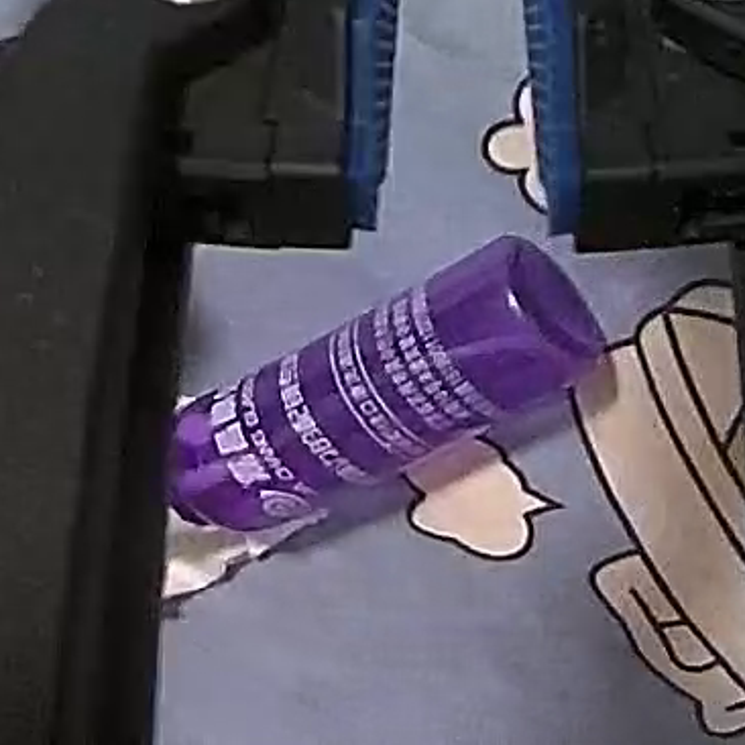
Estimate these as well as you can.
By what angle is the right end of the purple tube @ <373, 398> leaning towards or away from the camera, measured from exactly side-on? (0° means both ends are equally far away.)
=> 27 degrees towards
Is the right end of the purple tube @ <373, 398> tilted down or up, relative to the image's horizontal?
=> Up
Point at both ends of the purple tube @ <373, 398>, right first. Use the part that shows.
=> <575, 287> and <164, 491>
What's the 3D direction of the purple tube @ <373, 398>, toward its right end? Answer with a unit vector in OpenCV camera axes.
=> [0.78, -0.46, -0.42]
